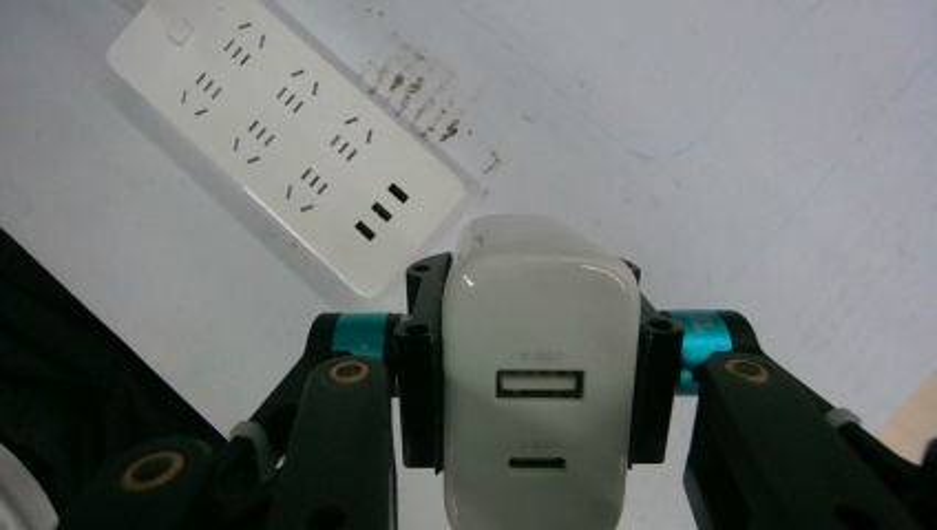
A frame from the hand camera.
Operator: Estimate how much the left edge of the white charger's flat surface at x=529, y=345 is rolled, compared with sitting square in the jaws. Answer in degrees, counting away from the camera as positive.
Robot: 2
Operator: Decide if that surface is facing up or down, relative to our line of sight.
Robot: Down.
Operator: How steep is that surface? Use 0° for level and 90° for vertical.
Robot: 14 degrees.
